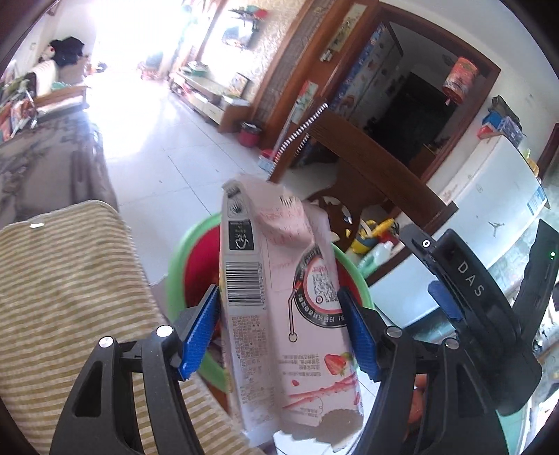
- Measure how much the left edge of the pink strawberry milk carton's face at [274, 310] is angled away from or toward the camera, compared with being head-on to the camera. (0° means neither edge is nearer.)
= 5° toward
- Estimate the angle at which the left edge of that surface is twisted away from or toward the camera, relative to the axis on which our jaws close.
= 5° toward
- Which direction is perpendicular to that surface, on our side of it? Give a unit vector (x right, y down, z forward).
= [0.11, -0.46, -0.88]
